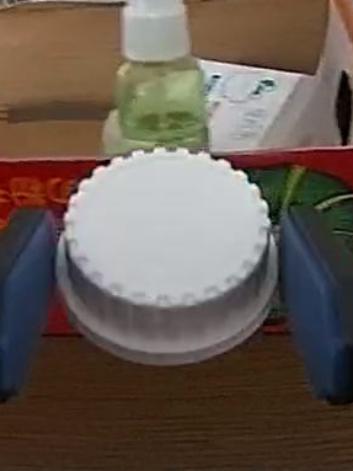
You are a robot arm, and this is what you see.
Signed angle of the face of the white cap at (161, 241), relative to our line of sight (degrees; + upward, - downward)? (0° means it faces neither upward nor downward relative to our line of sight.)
40

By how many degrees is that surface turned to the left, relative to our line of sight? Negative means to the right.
-1

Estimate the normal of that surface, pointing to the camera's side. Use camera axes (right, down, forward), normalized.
[0.02, -0.64, -0.77]

